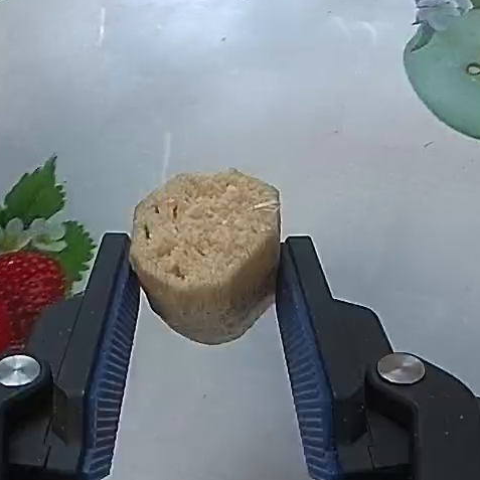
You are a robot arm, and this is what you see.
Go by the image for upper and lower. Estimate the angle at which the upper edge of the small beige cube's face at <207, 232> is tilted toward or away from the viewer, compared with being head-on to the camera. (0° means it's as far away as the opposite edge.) 33° away from the viewer
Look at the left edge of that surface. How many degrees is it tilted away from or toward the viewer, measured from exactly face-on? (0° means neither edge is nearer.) 8° away from the viewer
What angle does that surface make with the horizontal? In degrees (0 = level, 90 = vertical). 9°
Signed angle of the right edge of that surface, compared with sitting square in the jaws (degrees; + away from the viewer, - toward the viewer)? -7
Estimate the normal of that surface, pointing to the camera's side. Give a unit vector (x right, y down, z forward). x=-0.08, y=-0.53, z=-0.85
